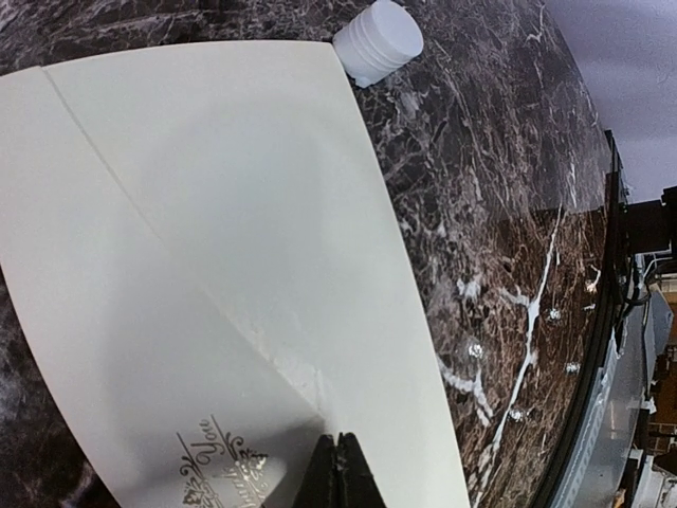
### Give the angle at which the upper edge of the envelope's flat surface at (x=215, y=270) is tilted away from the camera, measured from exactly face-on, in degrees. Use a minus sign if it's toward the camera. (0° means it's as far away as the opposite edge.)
3

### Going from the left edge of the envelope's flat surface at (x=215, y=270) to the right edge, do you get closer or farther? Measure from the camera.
farther

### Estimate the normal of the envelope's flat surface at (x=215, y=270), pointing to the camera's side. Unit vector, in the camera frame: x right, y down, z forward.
x=0.59, y=-0.10, z=-0.80

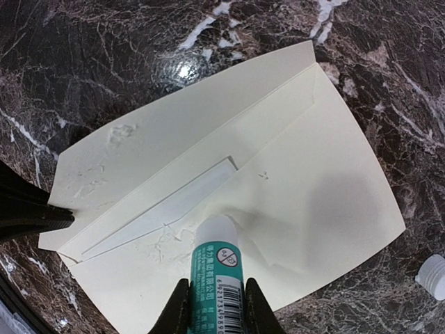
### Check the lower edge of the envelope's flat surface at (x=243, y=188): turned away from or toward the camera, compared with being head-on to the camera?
away from the camera

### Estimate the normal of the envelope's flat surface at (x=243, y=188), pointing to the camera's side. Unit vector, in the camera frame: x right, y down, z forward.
x=-0.14, y=0.12, z=-0.98

